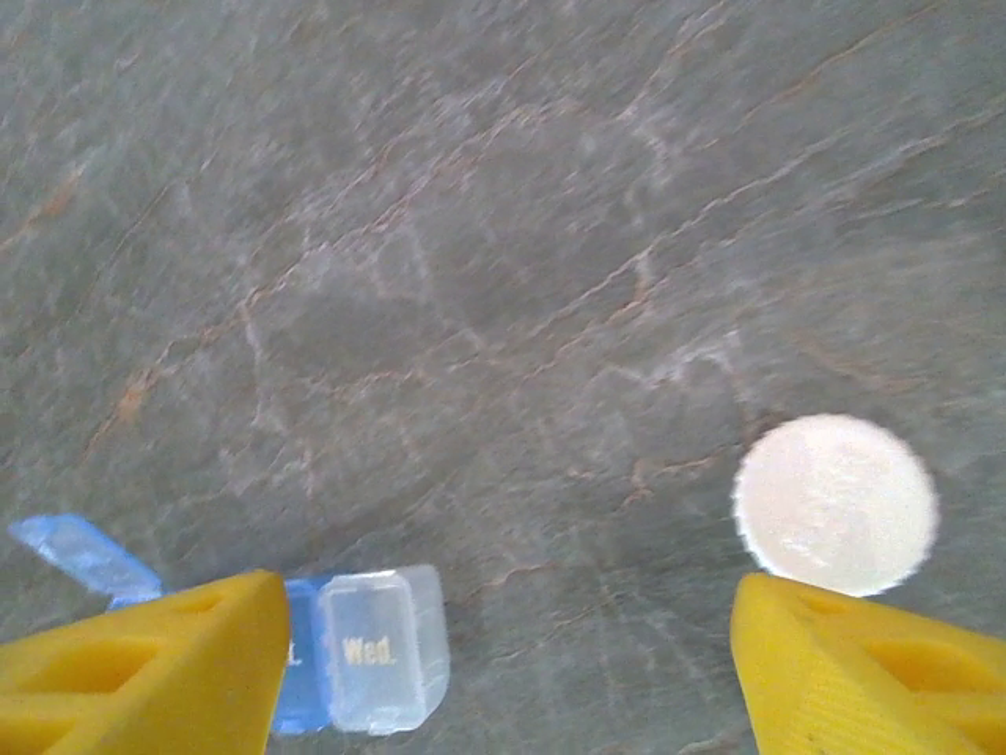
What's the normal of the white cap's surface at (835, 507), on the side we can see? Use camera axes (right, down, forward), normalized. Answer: (-0.34, -0.12, -0.93)
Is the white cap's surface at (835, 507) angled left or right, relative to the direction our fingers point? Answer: Left.
